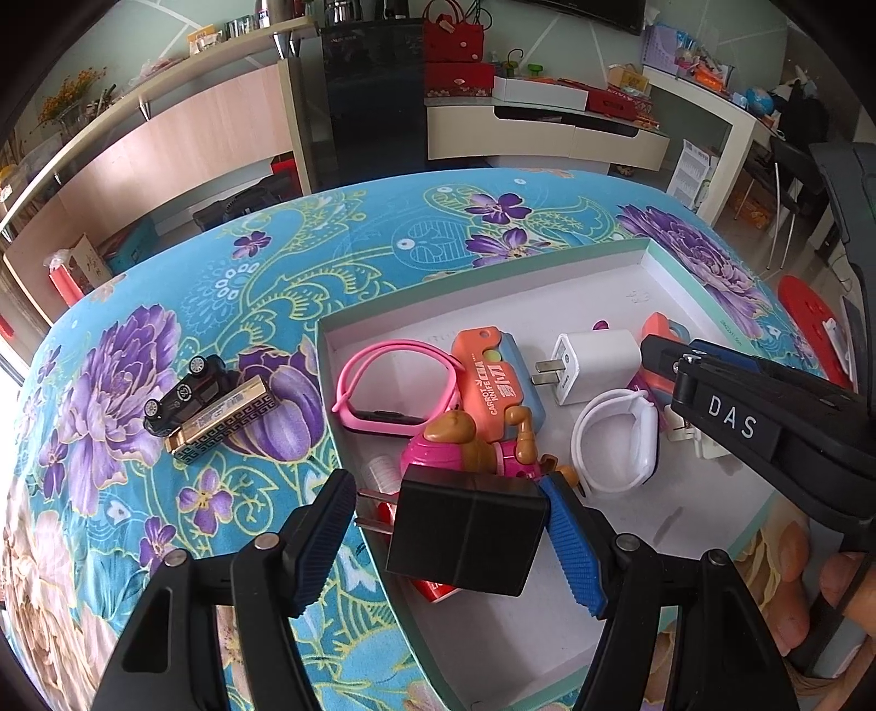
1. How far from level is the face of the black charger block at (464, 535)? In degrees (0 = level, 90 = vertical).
20 degrees
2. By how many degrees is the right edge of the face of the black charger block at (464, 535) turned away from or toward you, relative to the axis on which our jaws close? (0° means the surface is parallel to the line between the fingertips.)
toward by 2 degrees
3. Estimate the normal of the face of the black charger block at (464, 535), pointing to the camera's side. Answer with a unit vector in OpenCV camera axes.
x=-0.04, y=-0.27, z=-0.96
